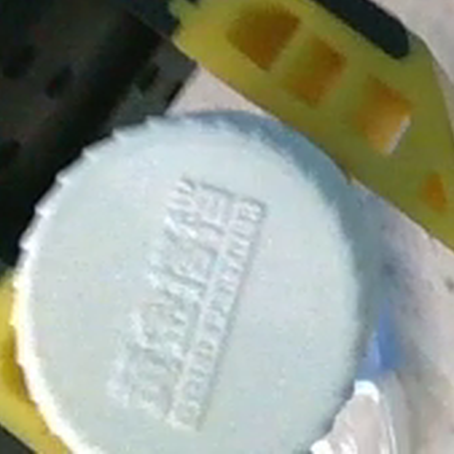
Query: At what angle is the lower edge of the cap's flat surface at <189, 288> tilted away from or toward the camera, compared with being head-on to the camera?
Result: 5° away
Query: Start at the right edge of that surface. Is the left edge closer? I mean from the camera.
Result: No
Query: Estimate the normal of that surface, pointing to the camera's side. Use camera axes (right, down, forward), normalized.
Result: x=-0.11, y=0.05, z=-0.99
